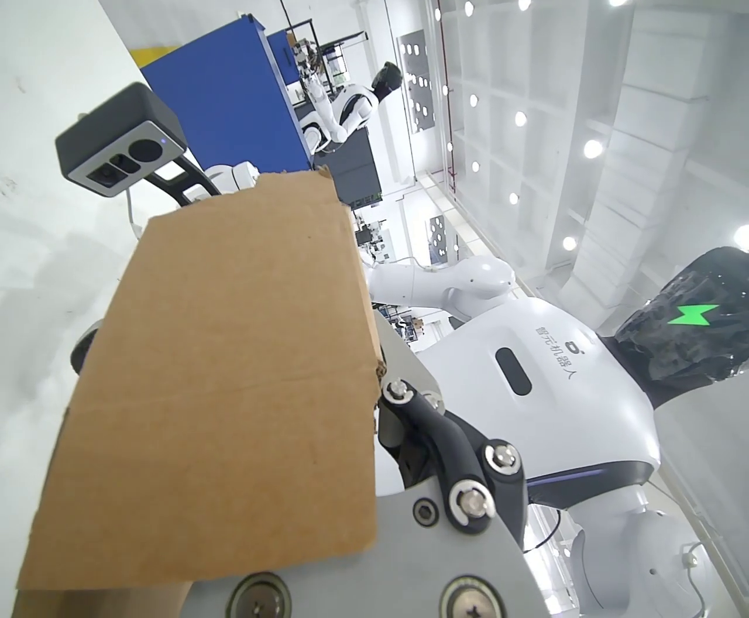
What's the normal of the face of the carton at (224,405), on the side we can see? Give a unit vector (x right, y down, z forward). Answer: x=0.06, y=-0.59, z=-0.80
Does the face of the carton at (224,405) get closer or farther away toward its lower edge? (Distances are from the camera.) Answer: Closer.
